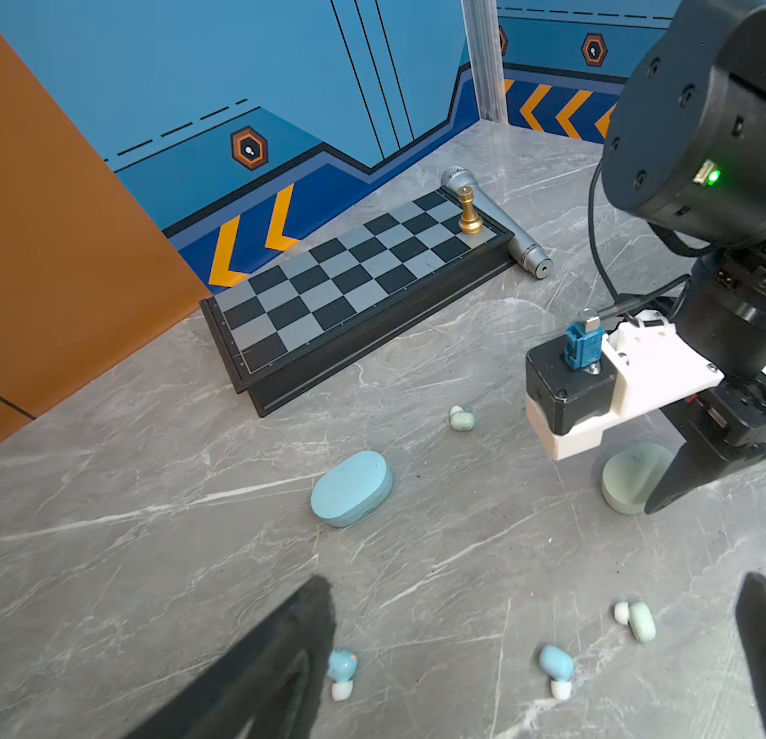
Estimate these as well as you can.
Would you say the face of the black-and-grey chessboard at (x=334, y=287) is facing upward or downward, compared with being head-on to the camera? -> Up.
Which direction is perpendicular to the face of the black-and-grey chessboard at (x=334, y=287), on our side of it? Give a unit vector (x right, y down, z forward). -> [-0.33, -0.63, -0.70]
